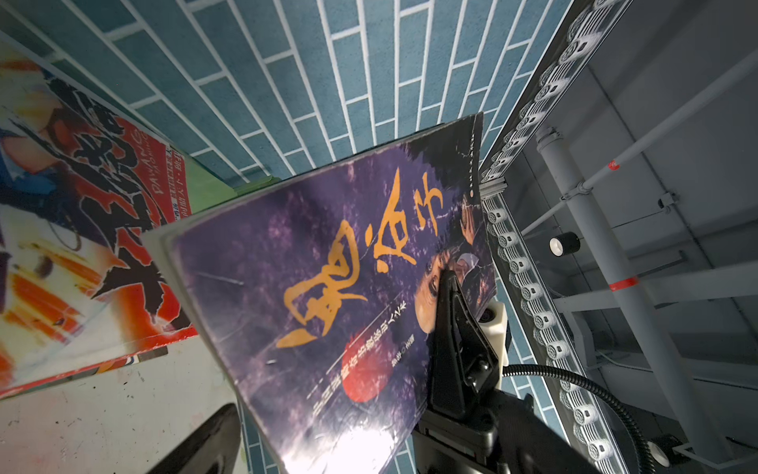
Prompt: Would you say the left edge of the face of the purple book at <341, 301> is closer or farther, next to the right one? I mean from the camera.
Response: closer

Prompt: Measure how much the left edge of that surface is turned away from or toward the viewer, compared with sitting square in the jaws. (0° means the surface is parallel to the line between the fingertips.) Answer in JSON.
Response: {"direction": "toward", "degrees": 46}

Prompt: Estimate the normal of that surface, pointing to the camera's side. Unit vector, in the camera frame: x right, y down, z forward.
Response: [0.75, -0.06, -0.65]

